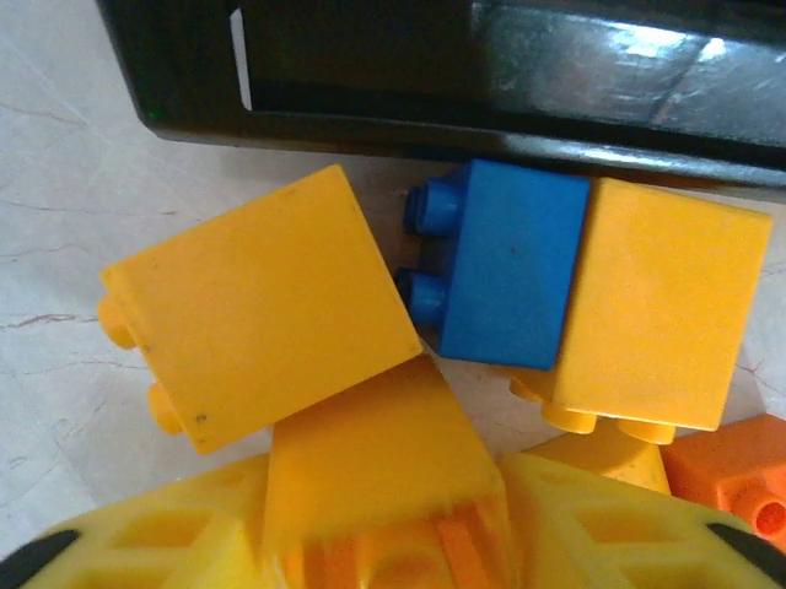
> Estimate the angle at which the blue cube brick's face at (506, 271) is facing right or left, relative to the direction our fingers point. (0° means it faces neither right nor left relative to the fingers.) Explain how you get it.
Normal (right, down, forward): (0.10, 0.14, -0.98)
Fingers: (-0.02, -0.44, 0.90)
Result: Right by 5 deg.
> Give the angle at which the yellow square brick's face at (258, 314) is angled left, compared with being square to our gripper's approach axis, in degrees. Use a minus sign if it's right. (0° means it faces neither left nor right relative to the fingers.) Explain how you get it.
Normal (right, down, forward): (0.10, 0.09, -0.99)
Fingers: (-0.02, -0.44, 0.90)
Result: -5
